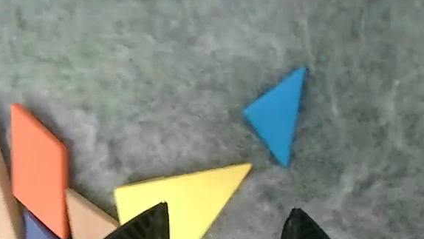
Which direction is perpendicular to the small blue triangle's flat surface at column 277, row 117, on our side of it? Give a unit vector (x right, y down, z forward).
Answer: x=-0.01, y=-0.01, z=-1.00
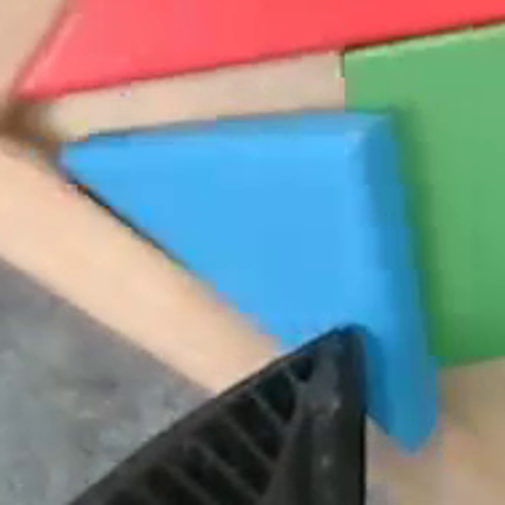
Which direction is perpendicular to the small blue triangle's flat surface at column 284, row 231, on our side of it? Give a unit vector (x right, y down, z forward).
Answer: x=-0.31, y=0.45, z=-0.84
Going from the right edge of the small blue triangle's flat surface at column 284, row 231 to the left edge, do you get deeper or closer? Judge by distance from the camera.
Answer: Deeper
